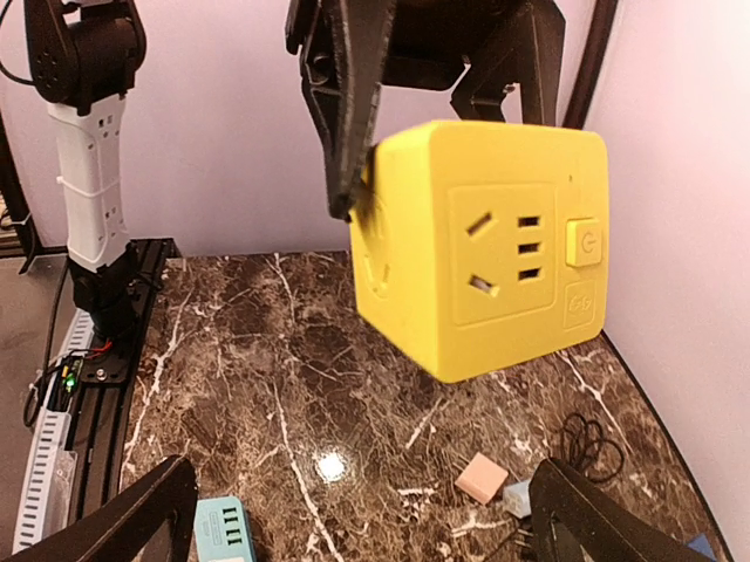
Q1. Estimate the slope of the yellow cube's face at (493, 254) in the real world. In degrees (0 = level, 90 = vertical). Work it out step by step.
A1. Normal (right, down, forward): [0.33, 0.19, -0.92]
Up: [0.12, -0.76, -0.64]
Result: 61°.

